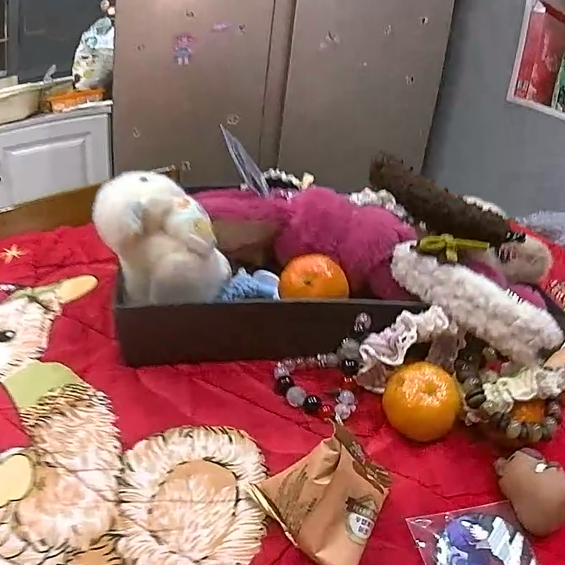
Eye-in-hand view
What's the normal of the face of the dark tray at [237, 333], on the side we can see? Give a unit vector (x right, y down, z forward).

x=0.17, y=0.50, z=-0.85

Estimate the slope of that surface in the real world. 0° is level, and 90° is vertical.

89 deg.

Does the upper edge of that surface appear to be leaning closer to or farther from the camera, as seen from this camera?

Closer to the camera.

